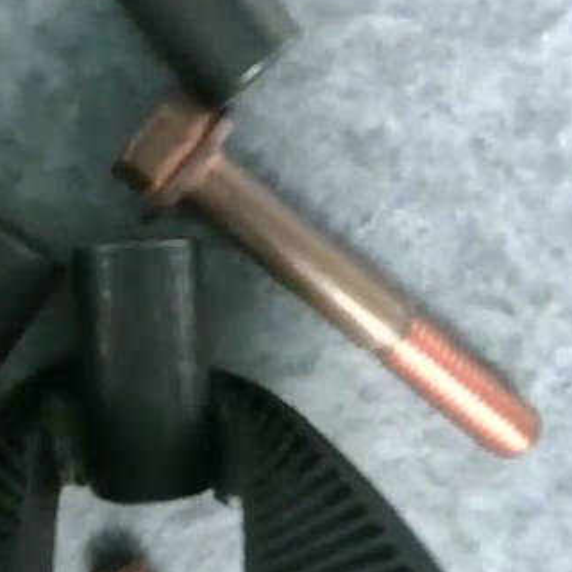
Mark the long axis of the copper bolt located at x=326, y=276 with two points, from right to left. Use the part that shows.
x=530, y=447 and x=144, y=122

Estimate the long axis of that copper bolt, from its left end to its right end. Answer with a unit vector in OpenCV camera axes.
[0.74, 0.62, 0.27]

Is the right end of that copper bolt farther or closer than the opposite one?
Farther

